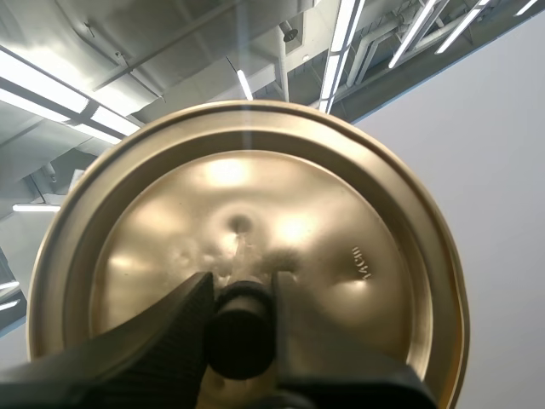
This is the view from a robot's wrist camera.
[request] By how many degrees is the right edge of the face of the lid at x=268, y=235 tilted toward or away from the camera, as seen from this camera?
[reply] Toward by 4°
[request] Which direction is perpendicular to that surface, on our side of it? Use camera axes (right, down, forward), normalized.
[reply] (-0.05, -0.08, -1.00)
